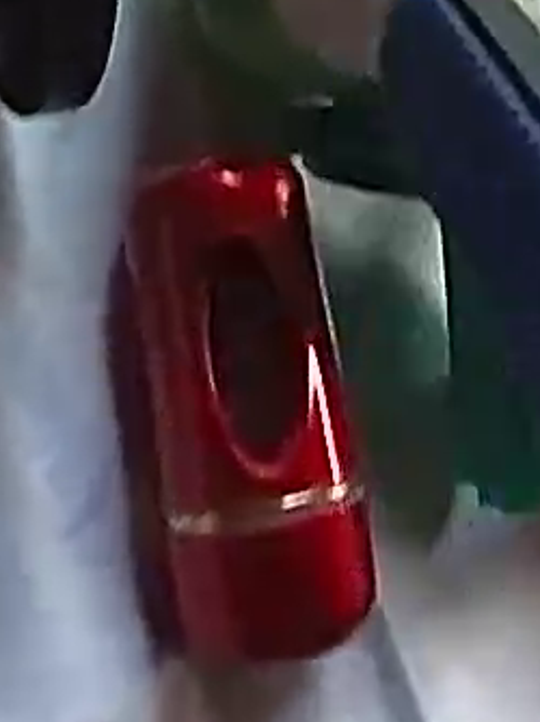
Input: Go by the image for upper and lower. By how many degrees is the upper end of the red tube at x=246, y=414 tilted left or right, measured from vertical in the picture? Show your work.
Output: Ends: upper x=203, y=158; lower x=281, y=666
Result: 9 deg left.
